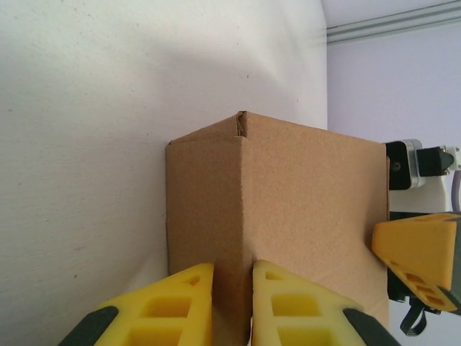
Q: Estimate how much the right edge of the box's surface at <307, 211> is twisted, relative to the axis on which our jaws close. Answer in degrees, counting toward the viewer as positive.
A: -47
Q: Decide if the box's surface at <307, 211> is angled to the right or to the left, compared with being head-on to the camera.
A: right
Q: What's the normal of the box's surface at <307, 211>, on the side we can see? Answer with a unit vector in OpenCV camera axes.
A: (0.72, -0.01, -0.69)
